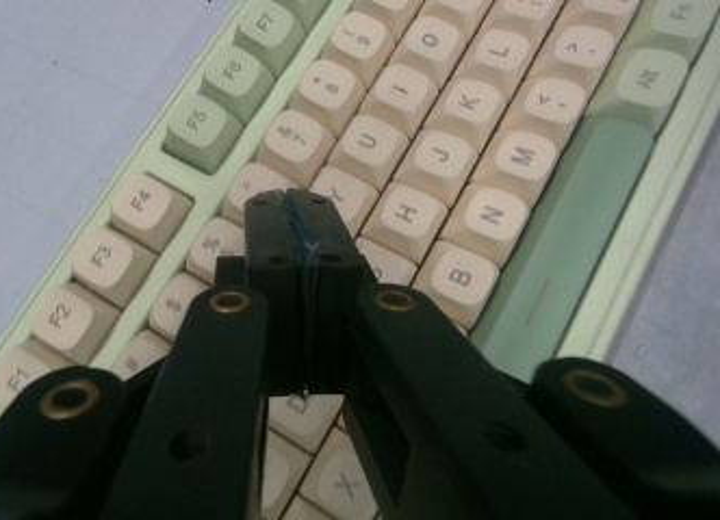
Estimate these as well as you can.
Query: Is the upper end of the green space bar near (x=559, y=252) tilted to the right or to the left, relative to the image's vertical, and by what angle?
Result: right by 27 degrees
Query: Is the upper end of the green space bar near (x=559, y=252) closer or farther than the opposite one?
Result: farther
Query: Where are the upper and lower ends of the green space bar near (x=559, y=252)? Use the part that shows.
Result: (x=625, y=121) and (x=500, y=368)
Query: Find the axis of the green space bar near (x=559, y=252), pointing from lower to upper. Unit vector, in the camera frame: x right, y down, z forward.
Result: [0.48, -0.83, 0.28]
